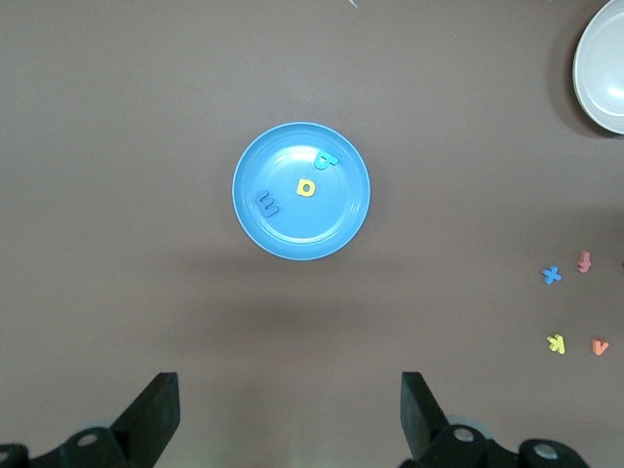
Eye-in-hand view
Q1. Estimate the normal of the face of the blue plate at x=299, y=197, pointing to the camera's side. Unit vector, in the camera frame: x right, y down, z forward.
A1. [0.04, 0.17, -0.98]

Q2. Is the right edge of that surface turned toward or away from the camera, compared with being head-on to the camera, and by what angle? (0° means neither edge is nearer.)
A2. 1 degree away from the camera

